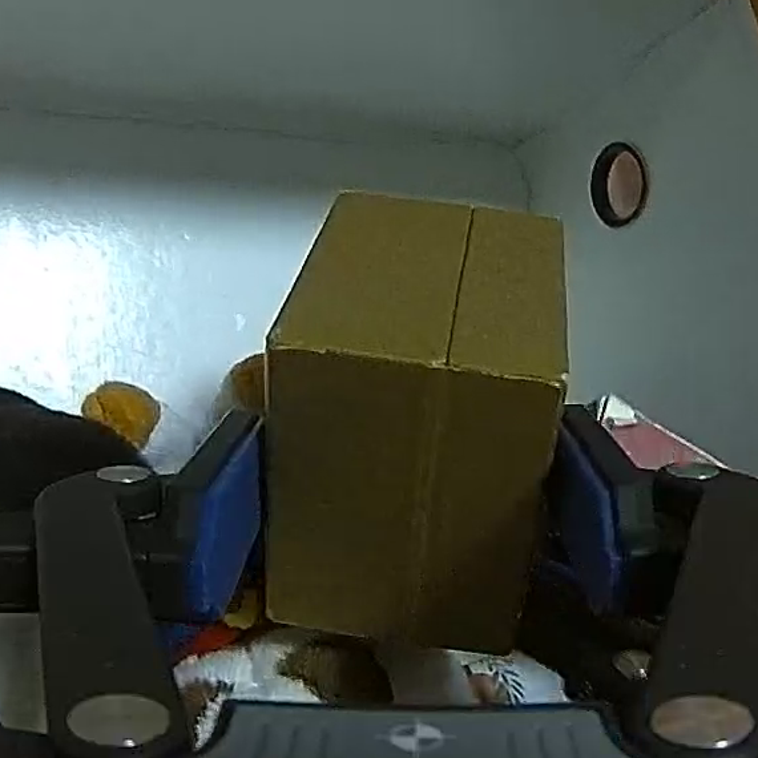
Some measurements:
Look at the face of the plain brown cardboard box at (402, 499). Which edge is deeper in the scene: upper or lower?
the lower edge
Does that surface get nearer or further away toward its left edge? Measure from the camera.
further away
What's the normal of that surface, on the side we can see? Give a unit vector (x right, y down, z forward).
x=-0.16, y=0.46, z=-0.87
